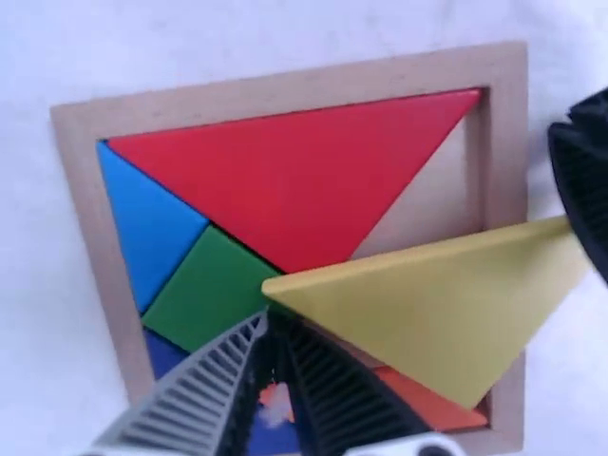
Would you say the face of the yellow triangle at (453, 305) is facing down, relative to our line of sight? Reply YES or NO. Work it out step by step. Normal (right, down, forward): (0.01, 0.35, -0.94)
Result: YES
